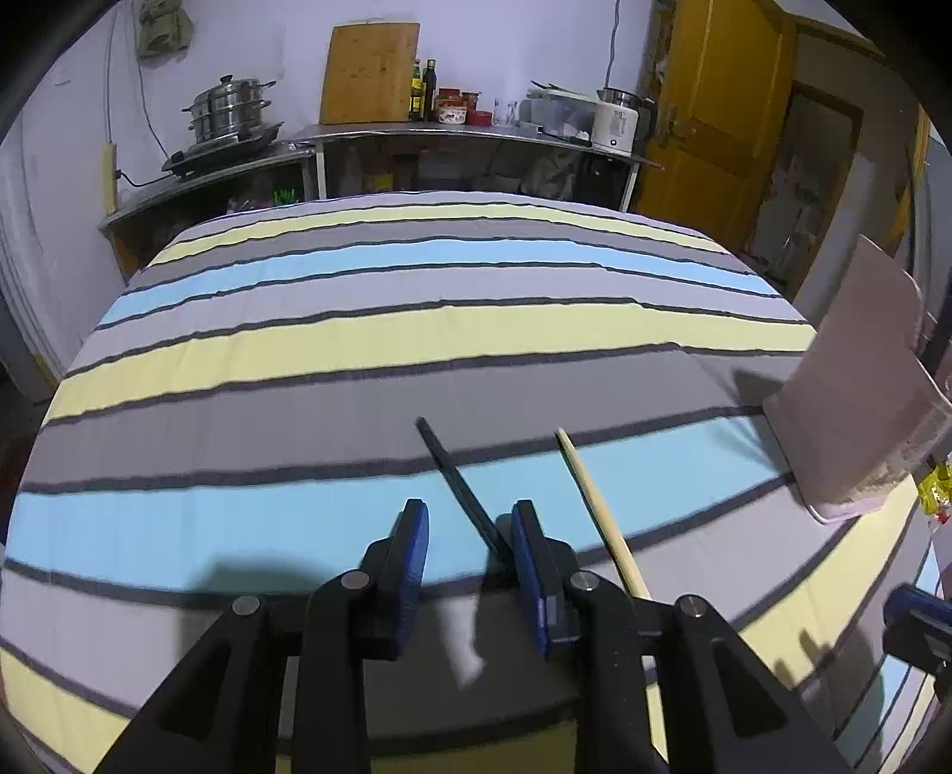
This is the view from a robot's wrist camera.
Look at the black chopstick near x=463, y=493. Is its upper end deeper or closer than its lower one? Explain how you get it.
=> Ends: upper x=417, y=417; lower x=511, y=567
Axis, lower to upper (right, down, forward): x=-0.51, y=-0.66, z=0.56
Result: Deeper.
